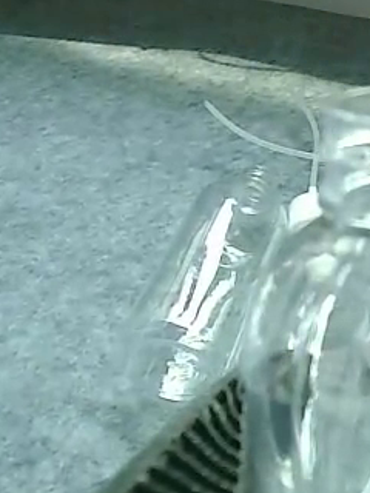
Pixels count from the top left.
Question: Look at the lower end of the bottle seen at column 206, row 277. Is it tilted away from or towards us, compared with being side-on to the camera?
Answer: Towards.

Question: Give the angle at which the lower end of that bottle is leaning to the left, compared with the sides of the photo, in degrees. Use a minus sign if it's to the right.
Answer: 24

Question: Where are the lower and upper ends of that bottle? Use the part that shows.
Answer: column 152, row 396 and column 256, row 165

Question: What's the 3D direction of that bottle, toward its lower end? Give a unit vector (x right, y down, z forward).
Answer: [-0.31, 0.64, -0.70]

